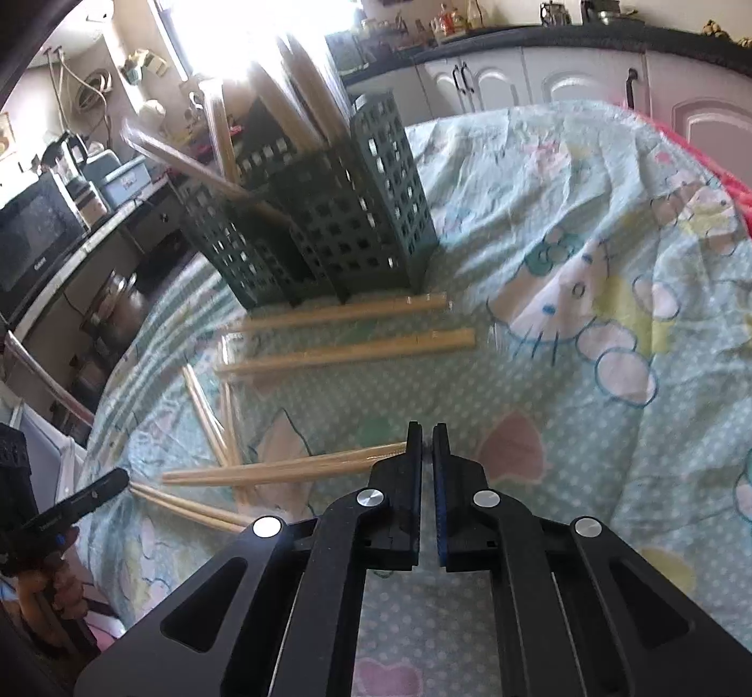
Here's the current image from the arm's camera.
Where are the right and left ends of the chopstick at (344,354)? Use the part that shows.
(475,336) and (215,372)
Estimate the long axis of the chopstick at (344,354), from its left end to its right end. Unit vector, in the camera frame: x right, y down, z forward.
x=0.91, y=-0.12, z=-0.40
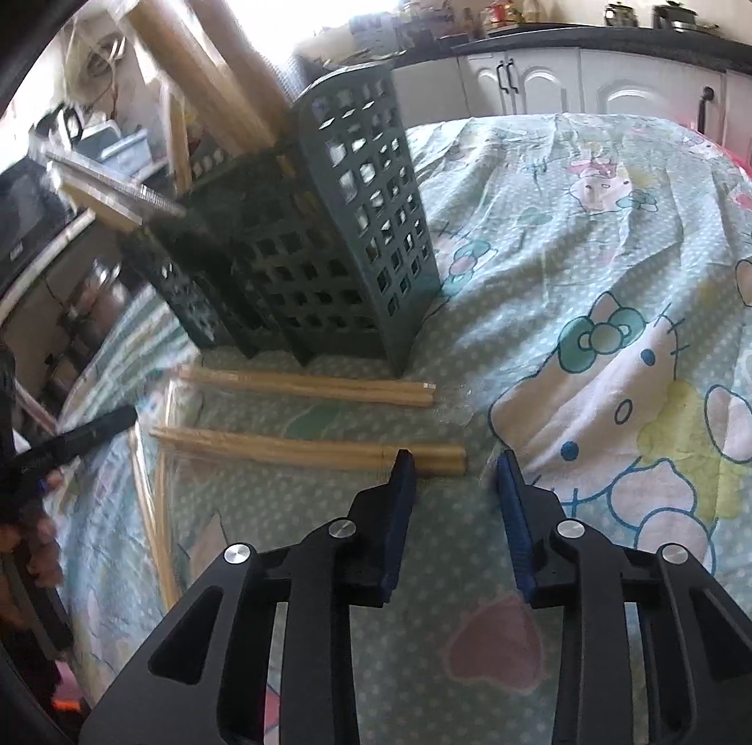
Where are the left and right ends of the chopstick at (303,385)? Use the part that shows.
(175,373) and (434,395)
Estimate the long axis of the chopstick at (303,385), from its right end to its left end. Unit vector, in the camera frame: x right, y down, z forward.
x=-0.87, y=-0.04, z=0.49
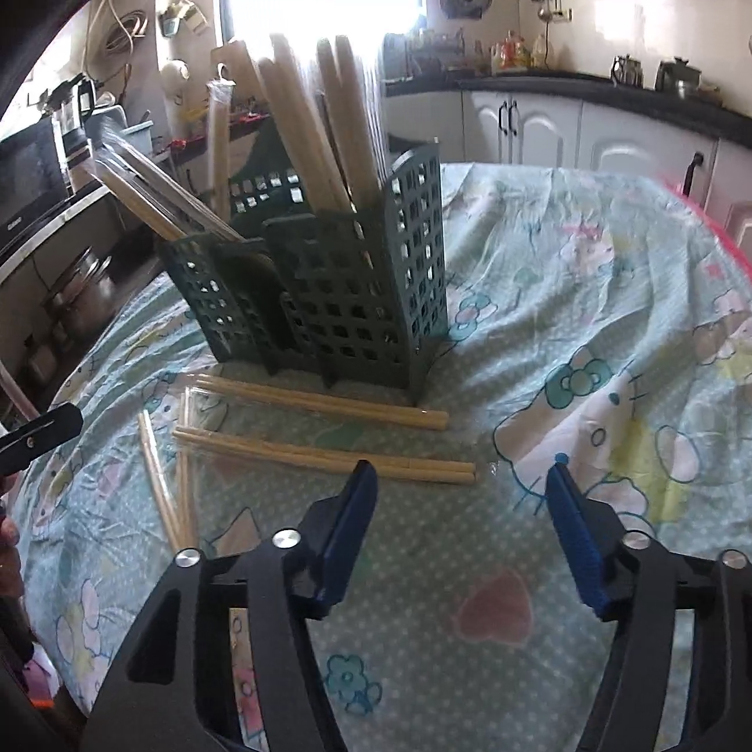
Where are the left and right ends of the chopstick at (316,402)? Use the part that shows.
(188,379) and (448,421)
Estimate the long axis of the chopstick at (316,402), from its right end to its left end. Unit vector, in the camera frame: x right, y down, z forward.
x=-0.91, y=-0.10, z=0.41
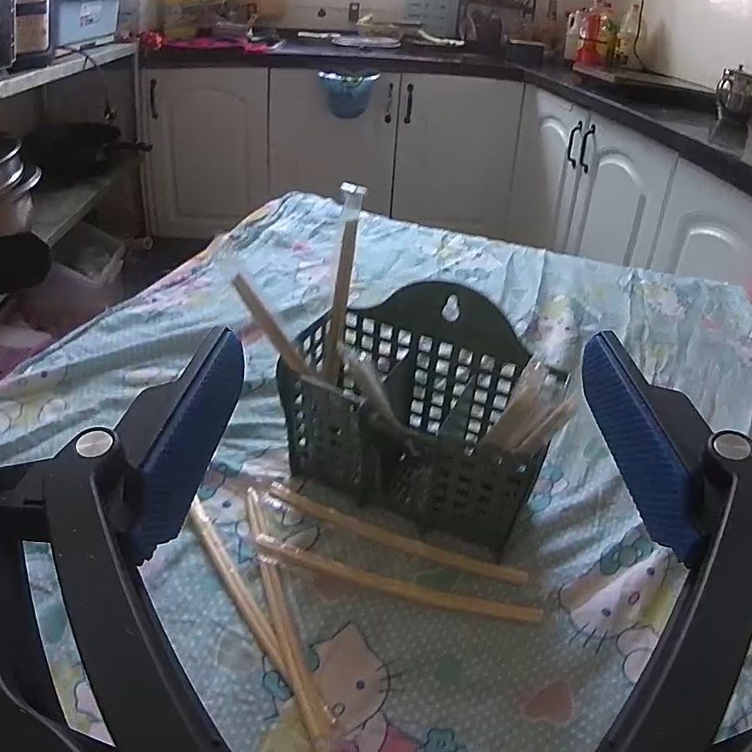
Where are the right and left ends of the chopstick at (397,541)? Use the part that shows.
(529,580) and (269,489)
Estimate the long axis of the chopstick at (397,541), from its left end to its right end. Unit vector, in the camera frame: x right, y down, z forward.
x=0.91, y=0.29, z=-0.30
